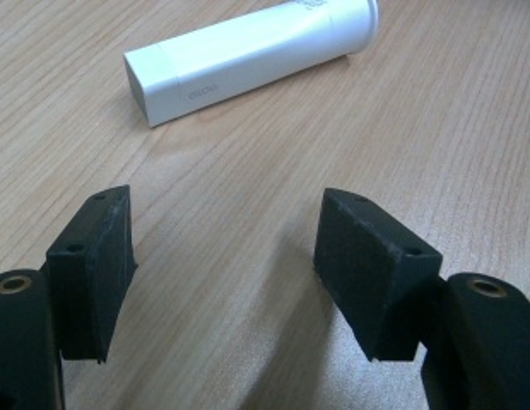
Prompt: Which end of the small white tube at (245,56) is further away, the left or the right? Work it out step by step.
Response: Ends: left (131,89); right (376,18)
Axis, right to left (right, down, forward): (-0.87, 0.34, -0.36)
Result: Right.

